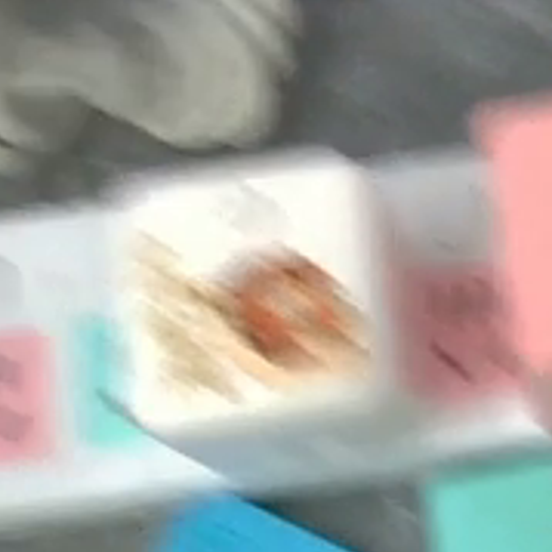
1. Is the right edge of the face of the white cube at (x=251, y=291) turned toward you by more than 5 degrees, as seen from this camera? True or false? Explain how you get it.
Normal (right, down, forward): [-0.26, -0.28, -0.92]
Result: true
